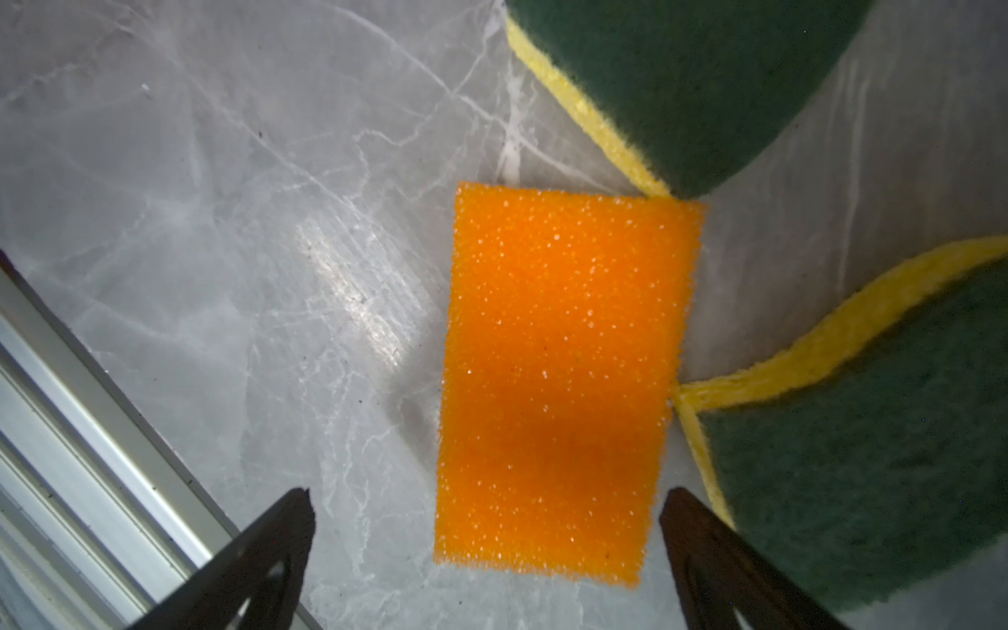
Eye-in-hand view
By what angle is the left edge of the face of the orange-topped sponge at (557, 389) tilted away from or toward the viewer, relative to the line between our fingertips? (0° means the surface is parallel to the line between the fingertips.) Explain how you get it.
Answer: Normal (right, down, forward): (-0.05, 0.19, -0.98)
Line between the fingertips: (1.00, 0.00, 0.04)
Result: away by 5°
